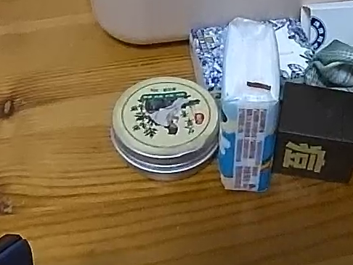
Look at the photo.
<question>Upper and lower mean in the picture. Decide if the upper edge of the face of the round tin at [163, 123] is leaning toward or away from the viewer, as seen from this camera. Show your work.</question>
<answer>Normal (right, down, forward): (-0.04, -0.60, -0.80)
Result: away</answer>
